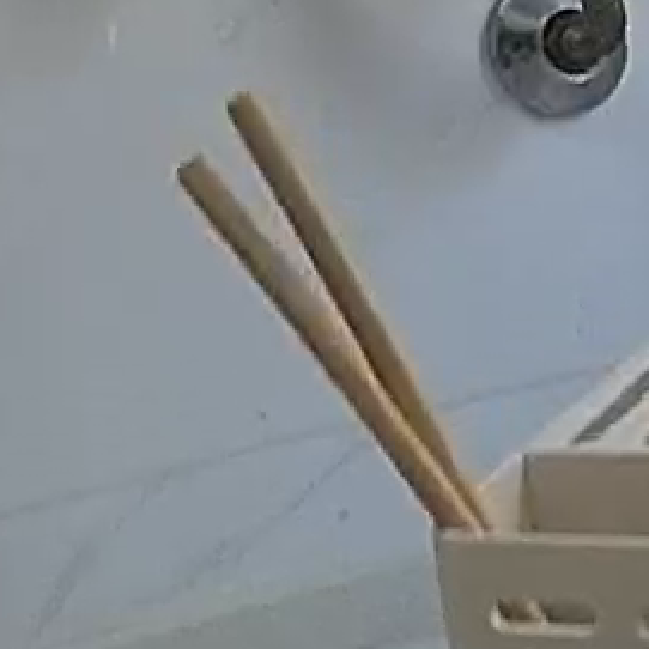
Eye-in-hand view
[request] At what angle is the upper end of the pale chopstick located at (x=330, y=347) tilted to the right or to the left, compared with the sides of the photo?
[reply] To the left by 37°.
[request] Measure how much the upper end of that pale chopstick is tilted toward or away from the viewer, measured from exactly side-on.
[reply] Toward the viewer by 7°.
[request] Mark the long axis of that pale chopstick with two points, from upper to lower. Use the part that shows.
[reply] (x=186, y=162) and (x=469, y=537)
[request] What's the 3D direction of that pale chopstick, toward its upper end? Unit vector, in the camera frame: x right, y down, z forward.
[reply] (-0.59, -0.80, -0.10)
